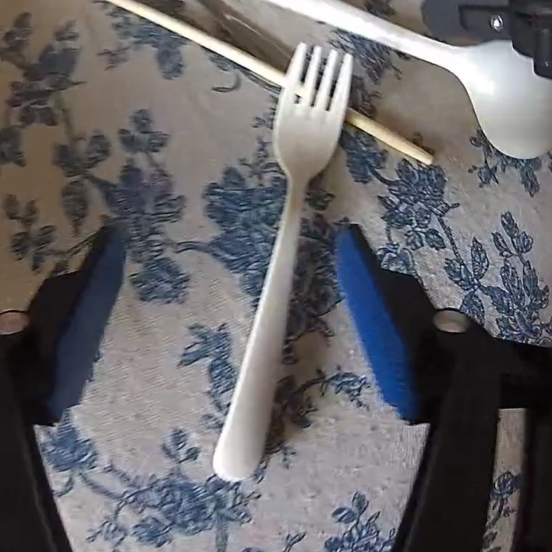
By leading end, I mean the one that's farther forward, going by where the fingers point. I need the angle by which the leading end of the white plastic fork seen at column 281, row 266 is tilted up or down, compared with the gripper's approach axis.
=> up by 43°
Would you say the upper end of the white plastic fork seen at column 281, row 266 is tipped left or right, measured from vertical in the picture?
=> right
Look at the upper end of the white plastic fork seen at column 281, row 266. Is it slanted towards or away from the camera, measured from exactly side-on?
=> away
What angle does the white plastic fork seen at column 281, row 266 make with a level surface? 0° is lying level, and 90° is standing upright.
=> 1°
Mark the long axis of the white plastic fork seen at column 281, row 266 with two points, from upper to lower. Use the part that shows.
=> column 318, row 45 and column 231, row 481
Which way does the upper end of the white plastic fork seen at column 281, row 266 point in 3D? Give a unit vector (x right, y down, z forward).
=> [0.19, -0.95, 0.23]
